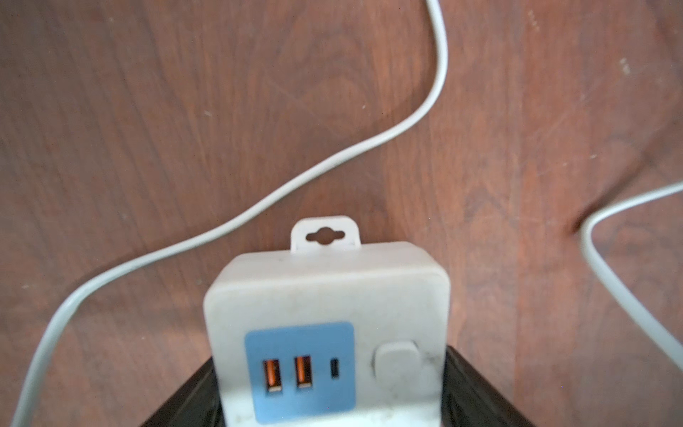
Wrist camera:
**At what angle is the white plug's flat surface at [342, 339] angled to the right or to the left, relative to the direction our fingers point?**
To the right by 5 deg

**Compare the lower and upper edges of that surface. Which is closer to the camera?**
The upper edge

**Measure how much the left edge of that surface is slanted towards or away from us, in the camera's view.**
Towards us by 7 deg

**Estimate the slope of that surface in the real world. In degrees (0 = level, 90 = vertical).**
4 deg

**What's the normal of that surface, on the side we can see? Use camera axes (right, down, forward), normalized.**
(0.10, 0.15, -0.98)

